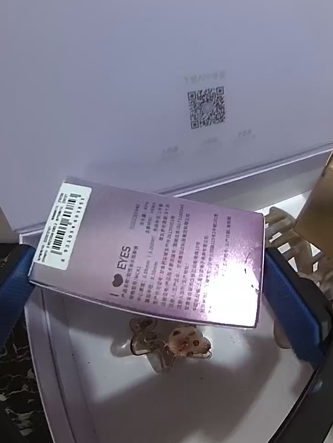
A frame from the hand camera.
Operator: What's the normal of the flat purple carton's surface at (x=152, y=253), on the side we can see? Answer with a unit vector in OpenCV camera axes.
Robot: [0.08, -0.43, -0.90]
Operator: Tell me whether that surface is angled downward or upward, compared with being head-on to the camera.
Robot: upward
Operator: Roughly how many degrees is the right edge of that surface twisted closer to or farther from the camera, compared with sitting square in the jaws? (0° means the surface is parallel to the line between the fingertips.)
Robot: 0 degrees
